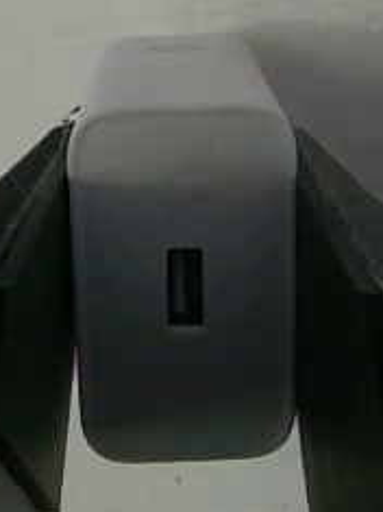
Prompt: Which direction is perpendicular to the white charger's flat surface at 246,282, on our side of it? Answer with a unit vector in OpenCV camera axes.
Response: (0.02, 0.31, -0.95)

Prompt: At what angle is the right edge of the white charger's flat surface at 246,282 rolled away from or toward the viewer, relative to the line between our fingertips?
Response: away by 1 degree

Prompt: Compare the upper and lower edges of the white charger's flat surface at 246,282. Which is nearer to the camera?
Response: upper

